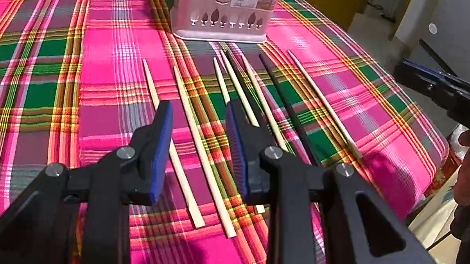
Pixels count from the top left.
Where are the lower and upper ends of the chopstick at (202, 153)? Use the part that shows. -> (232, 237) and (174, 66)
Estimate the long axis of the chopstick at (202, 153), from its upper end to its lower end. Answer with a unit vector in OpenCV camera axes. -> x=0.36, y=0.81, z=-0.46
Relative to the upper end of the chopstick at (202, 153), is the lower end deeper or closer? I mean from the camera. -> closer
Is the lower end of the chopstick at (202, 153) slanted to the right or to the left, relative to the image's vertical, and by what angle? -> 19° right
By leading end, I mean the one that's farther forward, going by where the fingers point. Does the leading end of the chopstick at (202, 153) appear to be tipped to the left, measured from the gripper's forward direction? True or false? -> true
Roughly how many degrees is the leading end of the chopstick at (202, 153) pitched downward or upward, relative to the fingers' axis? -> 22° up
